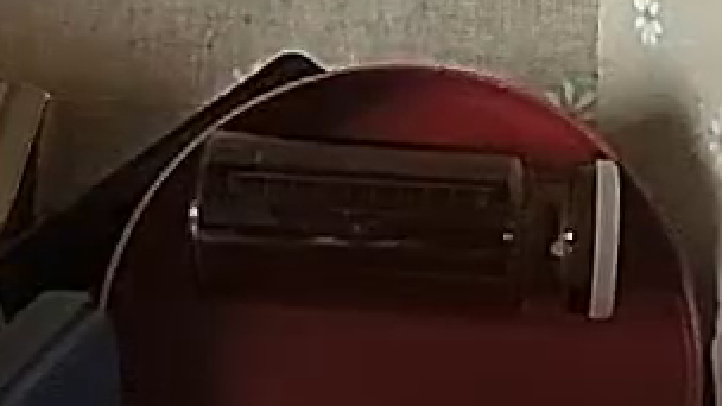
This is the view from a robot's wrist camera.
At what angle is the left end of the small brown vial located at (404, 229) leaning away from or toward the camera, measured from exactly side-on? Away from the camera by 6 degrees
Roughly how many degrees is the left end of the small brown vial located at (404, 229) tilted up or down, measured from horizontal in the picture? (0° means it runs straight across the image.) Up by 4 degrees
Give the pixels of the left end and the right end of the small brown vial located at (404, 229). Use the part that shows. (188, 213) and (620, 241)
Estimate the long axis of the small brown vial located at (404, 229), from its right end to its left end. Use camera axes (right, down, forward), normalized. (-0.99, -0.06, 0.13)
